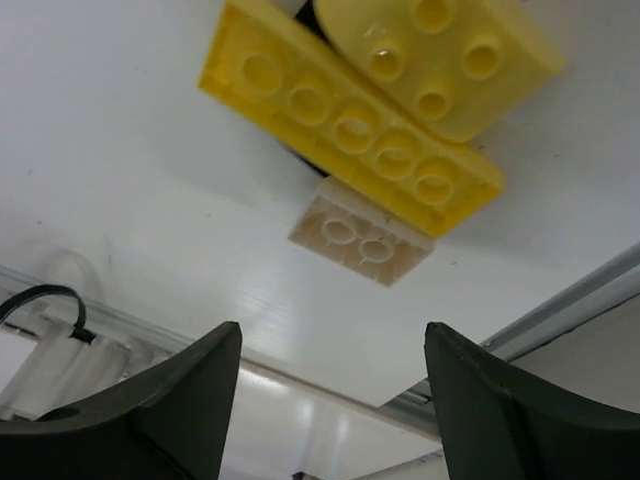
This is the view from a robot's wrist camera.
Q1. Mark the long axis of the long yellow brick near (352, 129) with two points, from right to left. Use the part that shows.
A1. (477, 222) and (213, 27)

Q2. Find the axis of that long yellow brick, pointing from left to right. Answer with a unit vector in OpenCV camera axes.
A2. (0.82, 0.49, 0.30)

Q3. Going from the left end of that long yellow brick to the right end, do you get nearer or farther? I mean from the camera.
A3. Farther

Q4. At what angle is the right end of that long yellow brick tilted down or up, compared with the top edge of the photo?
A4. Down by 37 degrees

